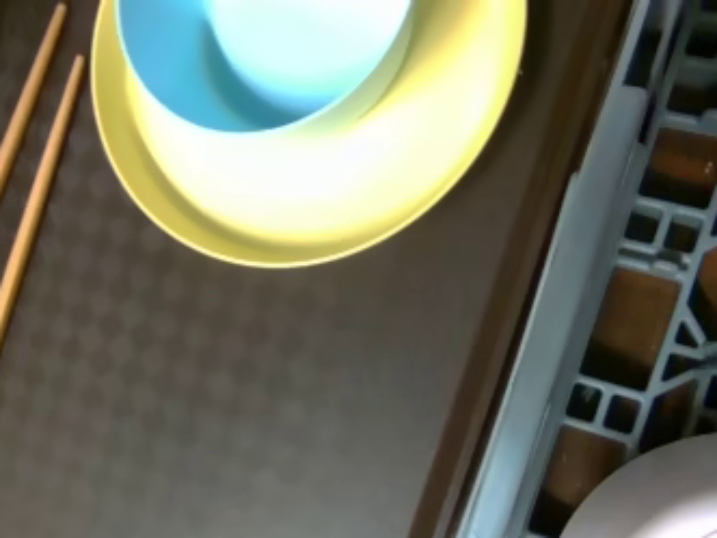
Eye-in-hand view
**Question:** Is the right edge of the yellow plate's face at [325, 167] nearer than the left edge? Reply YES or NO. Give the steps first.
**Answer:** Normal (right, down, forward): x=-0.26, y=-0.16, z=-0.95
Result: YES

